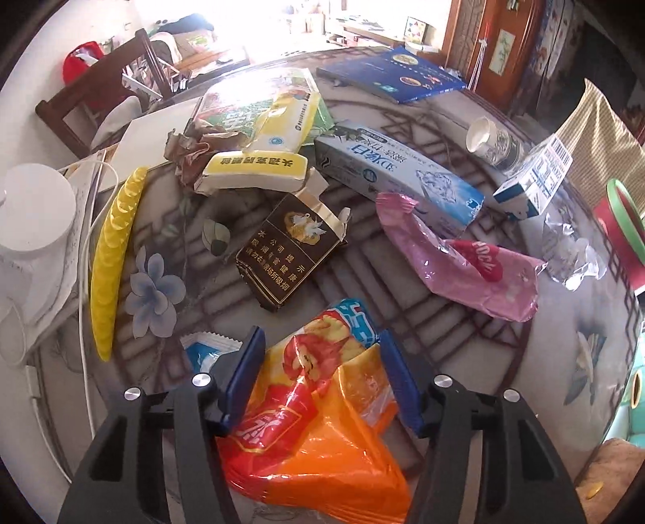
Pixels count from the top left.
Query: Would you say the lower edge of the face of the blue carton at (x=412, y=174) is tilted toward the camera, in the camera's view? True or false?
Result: true
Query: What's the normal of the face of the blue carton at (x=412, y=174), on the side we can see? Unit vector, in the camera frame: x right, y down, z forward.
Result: [-0.02, -0.43, -0.90]
